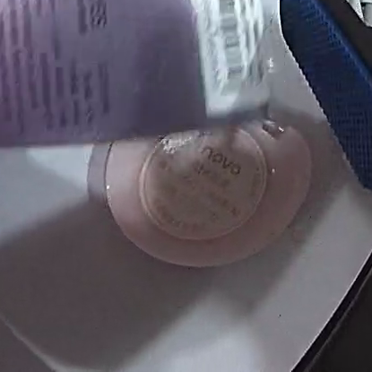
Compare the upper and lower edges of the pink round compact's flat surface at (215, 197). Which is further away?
lower
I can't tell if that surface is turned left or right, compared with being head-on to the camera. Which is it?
right
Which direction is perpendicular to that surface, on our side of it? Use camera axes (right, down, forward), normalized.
(0.16, 0.18, -0.97)
